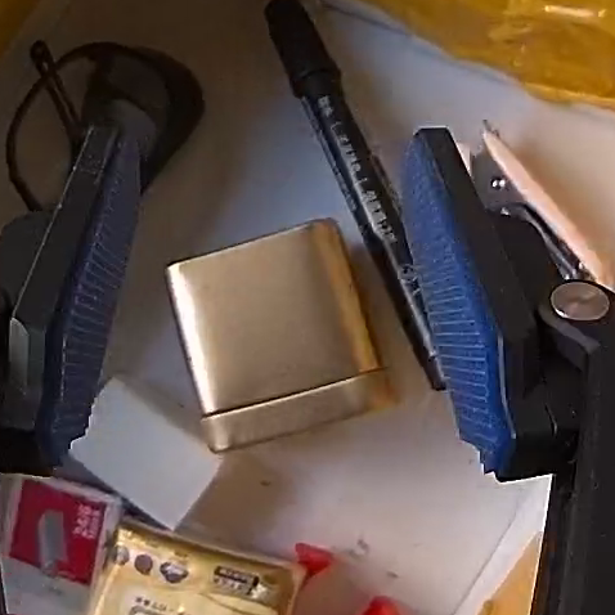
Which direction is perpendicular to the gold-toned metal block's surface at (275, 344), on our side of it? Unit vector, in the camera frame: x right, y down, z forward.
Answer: x=-0.18, y=-0.04, z=-0.98
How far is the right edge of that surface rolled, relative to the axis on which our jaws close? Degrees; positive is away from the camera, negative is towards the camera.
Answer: -14
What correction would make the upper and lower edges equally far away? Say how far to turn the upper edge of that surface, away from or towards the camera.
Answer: 0 deg.
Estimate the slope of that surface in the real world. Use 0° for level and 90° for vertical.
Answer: 2 deg.
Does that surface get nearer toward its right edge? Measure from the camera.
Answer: Yep.
